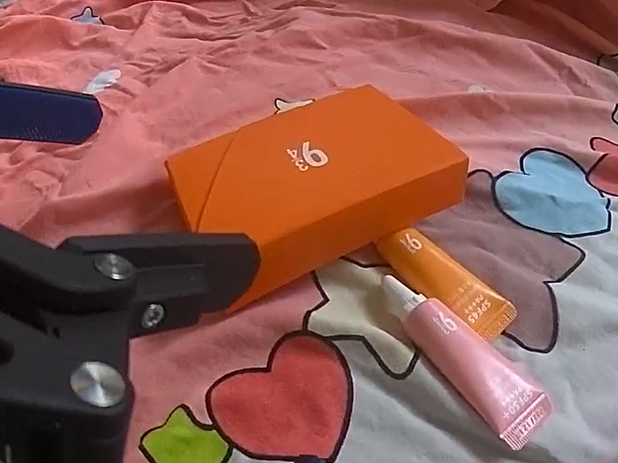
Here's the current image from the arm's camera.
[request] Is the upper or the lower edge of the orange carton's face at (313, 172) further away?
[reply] the upper edge
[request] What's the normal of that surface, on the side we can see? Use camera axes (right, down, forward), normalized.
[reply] (-0.14, -0.69, -0.71)
